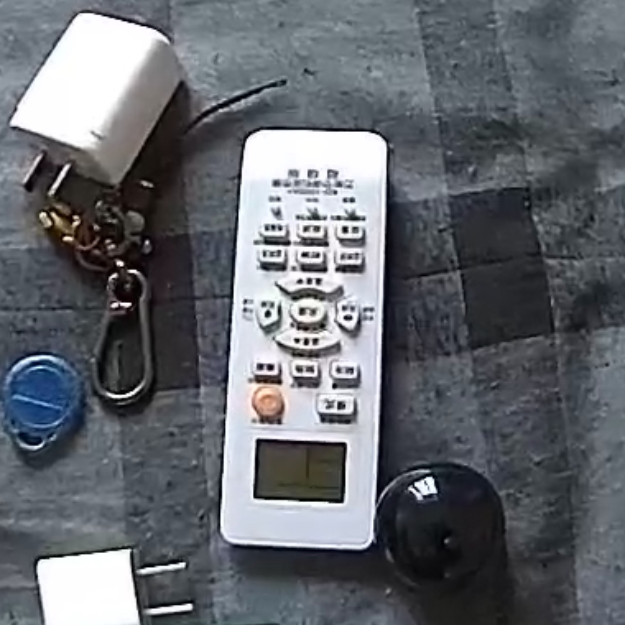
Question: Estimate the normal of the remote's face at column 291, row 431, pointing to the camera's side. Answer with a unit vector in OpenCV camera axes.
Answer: (-0.05, -0.14, -0.99)

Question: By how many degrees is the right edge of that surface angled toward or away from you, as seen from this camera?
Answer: Toward by 4 degrees.

